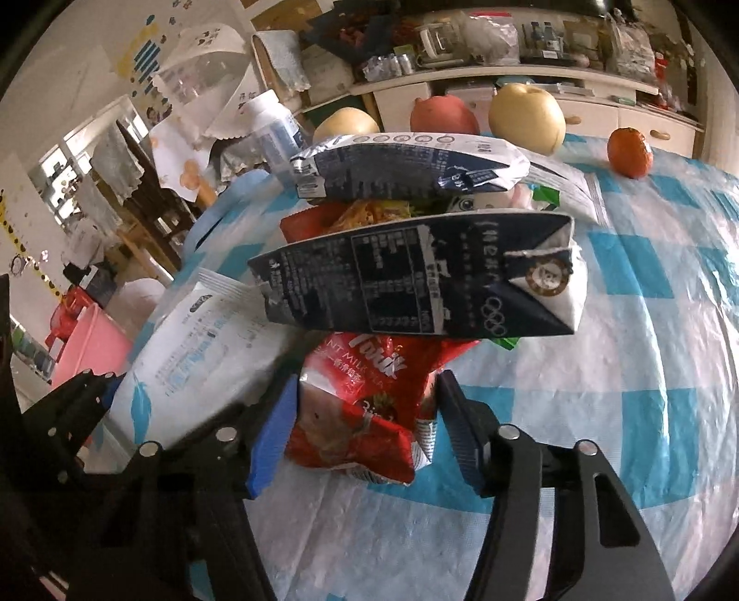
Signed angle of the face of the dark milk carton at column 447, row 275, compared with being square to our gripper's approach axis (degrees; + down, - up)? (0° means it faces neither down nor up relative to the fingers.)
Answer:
6
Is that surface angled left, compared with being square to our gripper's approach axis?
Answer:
Yep
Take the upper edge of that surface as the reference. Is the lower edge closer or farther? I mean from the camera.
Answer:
Farther
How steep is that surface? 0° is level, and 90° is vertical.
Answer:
56 deg
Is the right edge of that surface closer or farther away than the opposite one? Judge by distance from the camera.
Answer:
Closer
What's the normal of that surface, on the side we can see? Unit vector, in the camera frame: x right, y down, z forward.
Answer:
(-0.56, 0.28, -0.78)
